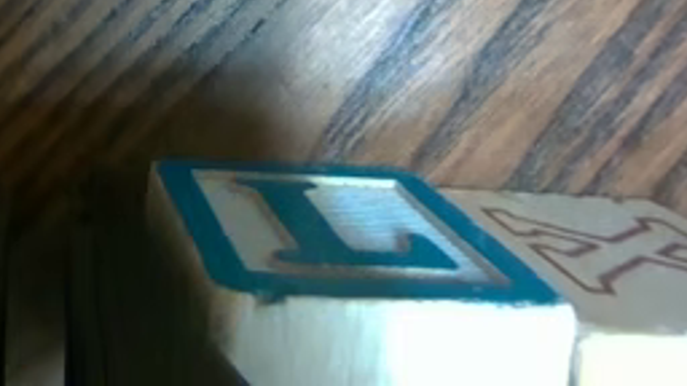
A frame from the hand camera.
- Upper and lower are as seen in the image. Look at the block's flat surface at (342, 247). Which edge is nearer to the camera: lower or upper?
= The lower edge.
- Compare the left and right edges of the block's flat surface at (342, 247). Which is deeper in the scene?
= The right edge.
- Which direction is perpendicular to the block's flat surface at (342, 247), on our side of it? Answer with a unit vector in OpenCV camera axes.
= [0.13, -0.91, -0.39]
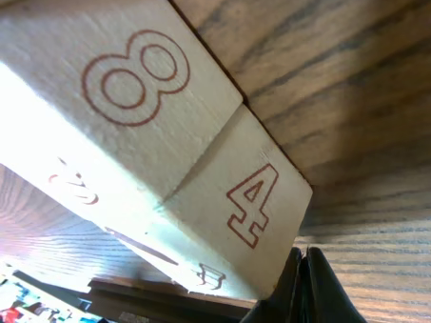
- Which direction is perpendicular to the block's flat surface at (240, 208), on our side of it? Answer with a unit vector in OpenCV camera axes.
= [0.56, -0.15, -0.82]
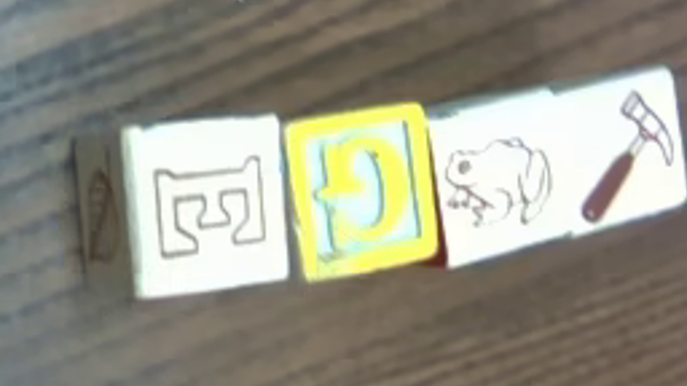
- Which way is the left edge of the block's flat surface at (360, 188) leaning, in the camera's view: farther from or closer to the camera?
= Closer to the camera.
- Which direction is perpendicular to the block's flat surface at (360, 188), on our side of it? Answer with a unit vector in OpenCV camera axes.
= [0.57, -0.02, -0.82]
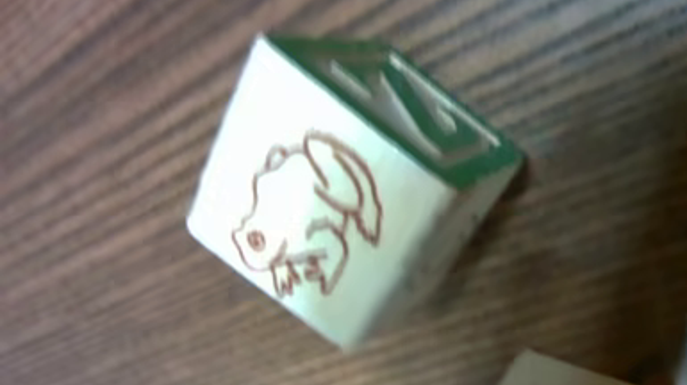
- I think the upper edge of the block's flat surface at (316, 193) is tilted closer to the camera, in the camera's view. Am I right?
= Yes.
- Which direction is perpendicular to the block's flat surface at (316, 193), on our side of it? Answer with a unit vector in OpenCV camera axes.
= [-0.53, 0.21, -0.82]
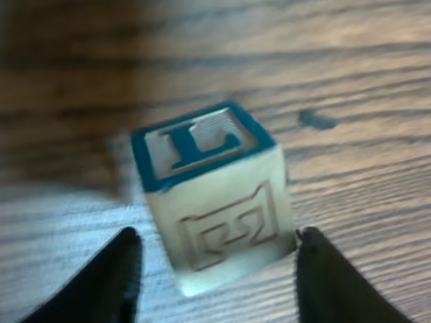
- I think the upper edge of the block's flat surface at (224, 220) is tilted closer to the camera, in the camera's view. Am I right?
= Yes.
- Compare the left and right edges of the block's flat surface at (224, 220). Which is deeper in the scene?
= The right edge.
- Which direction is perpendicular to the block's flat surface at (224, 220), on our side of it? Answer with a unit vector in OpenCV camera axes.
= [0.28, 0.39, -0.88]
